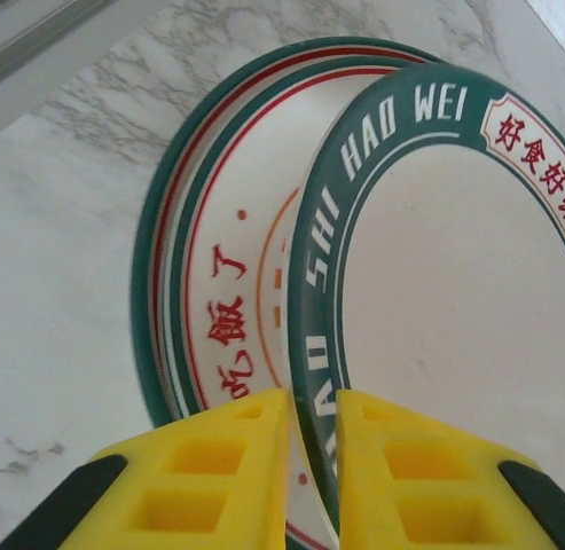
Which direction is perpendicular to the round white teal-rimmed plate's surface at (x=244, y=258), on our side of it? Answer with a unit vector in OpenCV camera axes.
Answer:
x=0.43, y=-0.16, z=-0.89
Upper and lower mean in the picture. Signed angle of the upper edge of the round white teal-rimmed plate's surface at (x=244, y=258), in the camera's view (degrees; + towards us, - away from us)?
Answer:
-12
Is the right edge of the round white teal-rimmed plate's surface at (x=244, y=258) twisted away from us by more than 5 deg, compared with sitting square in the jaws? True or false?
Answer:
True.
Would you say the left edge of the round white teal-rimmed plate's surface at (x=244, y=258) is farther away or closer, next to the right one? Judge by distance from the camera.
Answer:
Closer.
